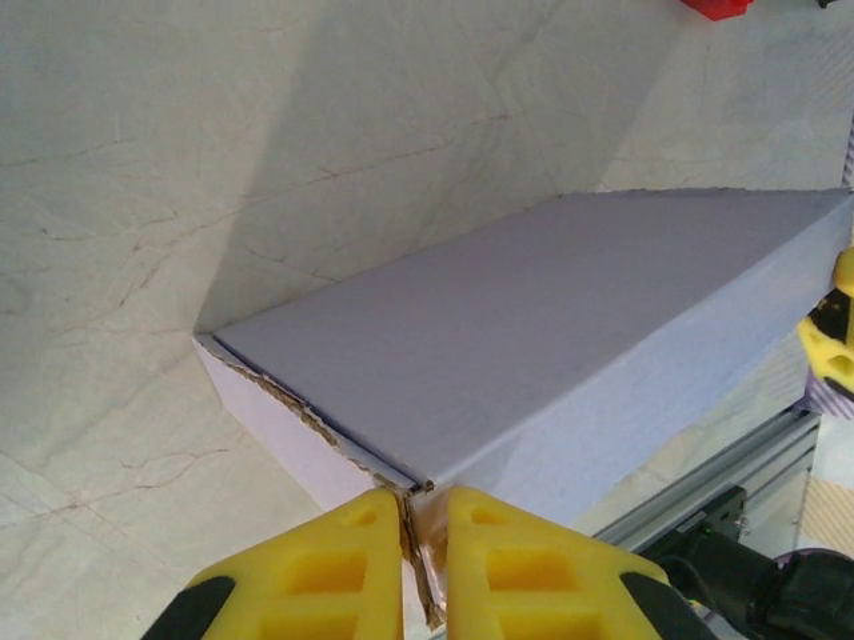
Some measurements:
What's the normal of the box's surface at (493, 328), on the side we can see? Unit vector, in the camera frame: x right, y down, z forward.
x=-0.19, y=-0.91, z=-0.38
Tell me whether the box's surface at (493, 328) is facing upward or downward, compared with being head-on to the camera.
up
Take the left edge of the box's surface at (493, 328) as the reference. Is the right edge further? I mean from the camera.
no
